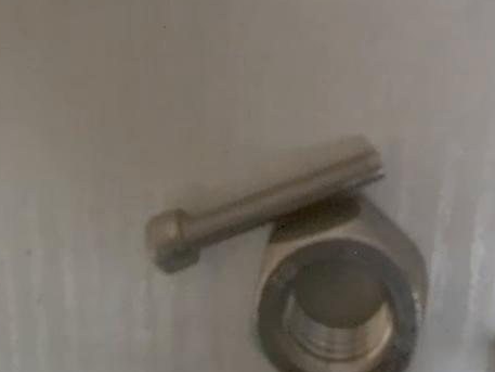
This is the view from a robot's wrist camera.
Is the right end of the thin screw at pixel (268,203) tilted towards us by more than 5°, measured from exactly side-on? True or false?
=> True.
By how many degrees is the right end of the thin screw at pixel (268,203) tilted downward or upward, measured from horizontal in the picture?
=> Up by 21°.
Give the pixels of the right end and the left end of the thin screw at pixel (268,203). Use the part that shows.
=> (381,159) and (149,250)
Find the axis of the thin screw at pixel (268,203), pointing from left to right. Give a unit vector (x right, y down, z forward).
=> [0.91, -0.33, -0.25]
